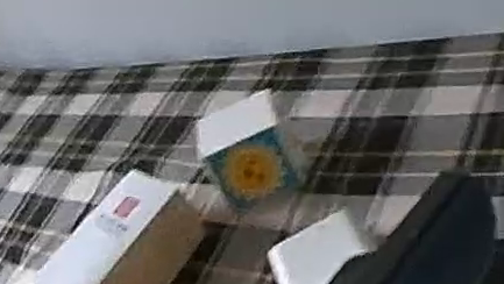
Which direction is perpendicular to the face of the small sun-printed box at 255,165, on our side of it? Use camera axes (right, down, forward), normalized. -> [0.09, 0.43, -0.90]
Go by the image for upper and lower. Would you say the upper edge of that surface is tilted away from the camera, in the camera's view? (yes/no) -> no
